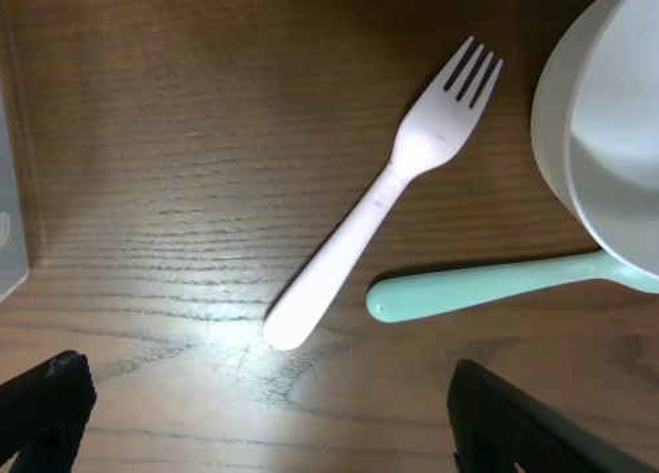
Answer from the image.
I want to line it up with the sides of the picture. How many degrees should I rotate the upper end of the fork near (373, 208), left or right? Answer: Turn it 36° left
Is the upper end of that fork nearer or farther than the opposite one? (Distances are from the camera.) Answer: Nearer
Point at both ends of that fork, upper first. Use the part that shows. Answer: (489, 47) and (273, 347)
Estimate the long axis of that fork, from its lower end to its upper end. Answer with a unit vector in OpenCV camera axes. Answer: (0.54, -0.79, -0.29)
